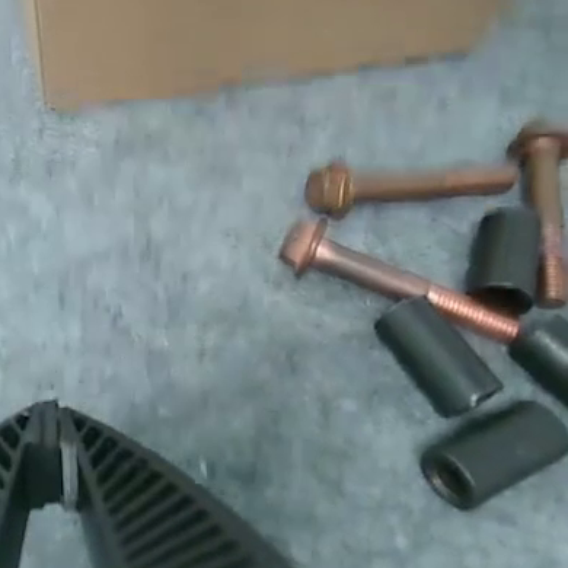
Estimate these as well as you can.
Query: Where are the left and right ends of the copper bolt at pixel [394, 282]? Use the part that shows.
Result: [285, 239] and [519, 331]
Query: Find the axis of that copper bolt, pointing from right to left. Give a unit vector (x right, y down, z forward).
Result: [-0.92, -0.40, -0.06]
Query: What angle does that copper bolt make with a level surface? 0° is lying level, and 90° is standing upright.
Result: 4 degrees
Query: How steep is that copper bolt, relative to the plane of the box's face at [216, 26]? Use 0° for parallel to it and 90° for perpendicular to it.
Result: 35 degrees
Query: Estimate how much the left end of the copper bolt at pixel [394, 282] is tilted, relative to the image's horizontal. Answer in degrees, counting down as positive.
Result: -22
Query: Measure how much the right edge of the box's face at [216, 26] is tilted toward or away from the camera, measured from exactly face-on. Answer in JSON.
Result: {"direction": "away", "degrees": 20}
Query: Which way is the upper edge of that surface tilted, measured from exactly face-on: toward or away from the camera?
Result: Toward
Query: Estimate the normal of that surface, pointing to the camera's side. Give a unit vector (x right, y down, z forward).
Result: [0.31, 0.82, -0.48]
